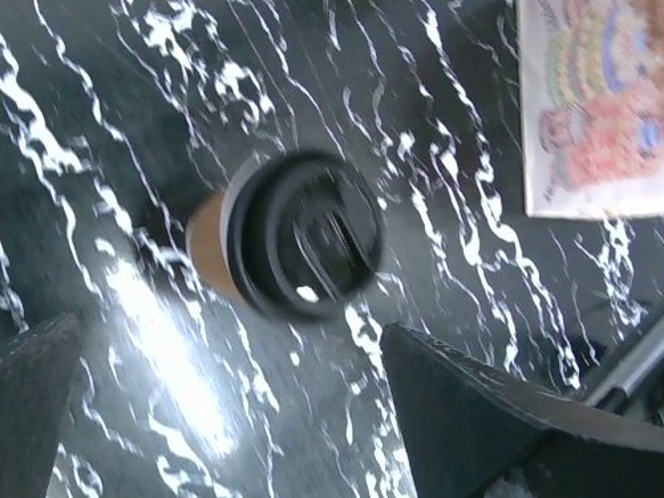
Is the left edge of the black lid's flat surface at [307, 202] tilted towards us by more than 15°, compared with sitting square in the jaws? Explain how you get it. Normal (right, down, forward): (0.62, 0.03, -0.78)
Line between the fingertips: (0.98, 0.02, 0.18)
Result: yes
